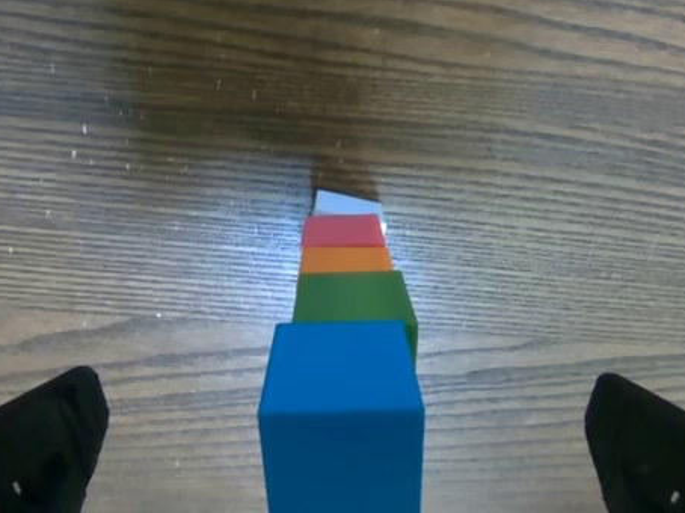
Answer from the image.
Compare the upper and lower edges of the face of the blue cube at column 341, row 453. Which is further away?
The lower edge
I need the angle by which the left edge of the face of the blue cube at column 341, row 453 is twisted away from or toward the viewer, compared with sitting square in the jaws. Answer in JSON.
{"direction": "none", "degrees": 0}
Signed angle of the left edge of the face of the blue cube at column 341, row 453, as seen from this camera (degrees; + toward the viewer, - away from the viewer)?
-1
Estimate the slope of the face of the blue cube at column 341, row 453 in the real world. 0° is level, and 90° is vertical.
4°
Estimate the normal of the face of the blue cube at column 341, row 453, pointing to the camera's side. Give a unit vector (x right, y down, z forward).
[-0.01, 0.30, -0.95]
